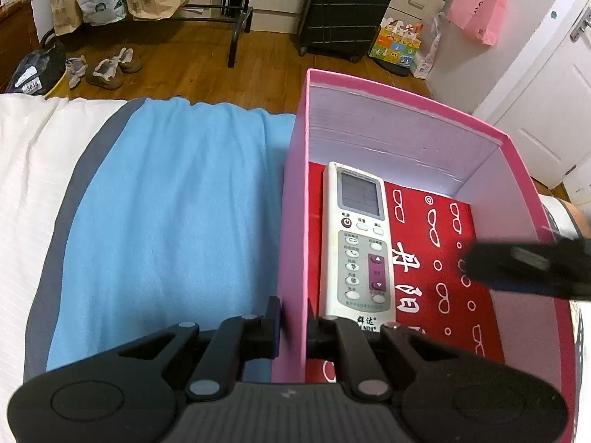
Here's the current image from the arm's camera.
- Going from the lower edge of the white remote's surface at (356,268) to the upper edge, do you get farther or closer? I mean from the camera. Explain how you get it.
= Normal (right, down, forward): [0.27, -0.45, -0.85]
Result: Farther.
